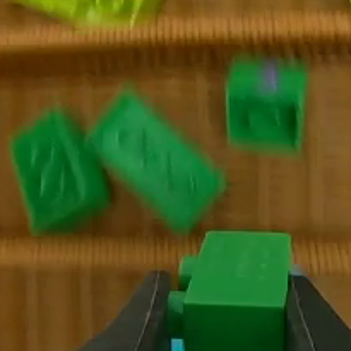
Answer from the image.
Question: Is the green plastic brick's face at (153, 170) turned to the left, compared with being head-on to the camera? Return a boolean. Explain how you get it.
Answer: Normal (right, down, forward): x=-0.25, y=-0.12, z=-0.96
Result: true

